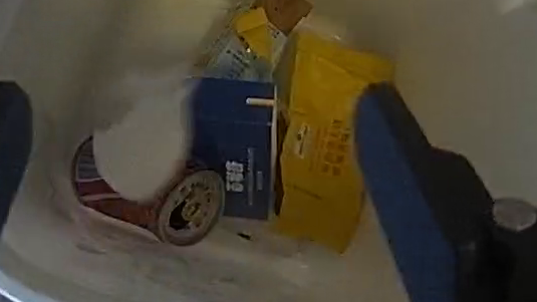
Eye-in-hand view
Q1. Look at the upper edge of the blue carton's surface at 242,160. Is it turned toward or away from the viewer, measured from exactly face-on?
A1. Toward the viewer.

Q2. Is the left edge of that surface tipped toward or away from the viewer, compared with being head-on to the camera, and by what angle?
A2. 3° away from the viewer.

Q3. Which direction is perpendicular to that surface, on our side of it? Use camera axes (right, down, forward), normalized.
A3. (-0.01, 0.59, -0.81)

